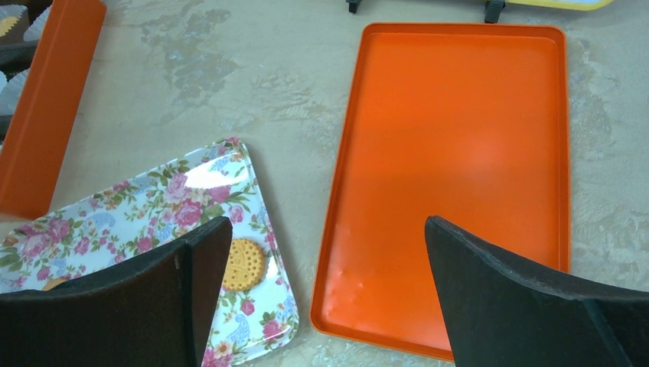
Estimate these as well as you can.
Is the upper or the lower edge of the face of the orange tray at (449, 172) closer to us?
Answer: The lower edge.
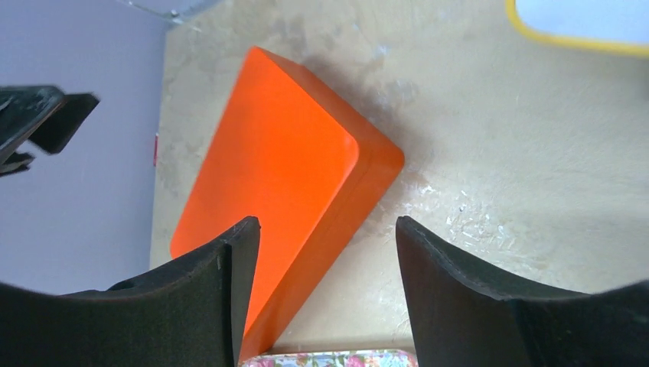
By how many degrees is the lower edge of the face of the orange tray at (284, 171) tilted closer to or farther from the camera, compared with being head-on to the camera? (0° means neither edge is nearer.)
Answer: Closer to the camera by 6°.
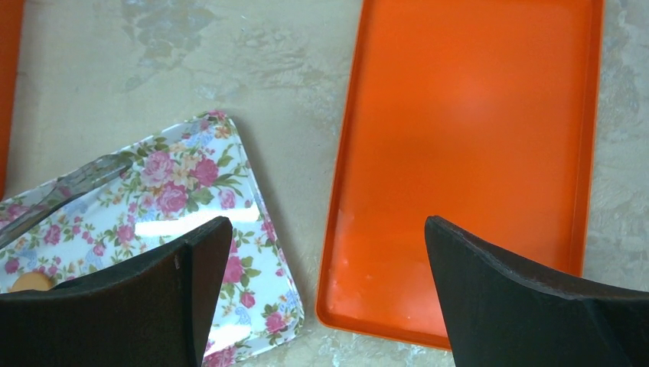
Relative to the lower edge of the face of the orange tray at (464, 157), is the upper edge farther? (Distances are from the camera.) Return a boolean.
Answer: True
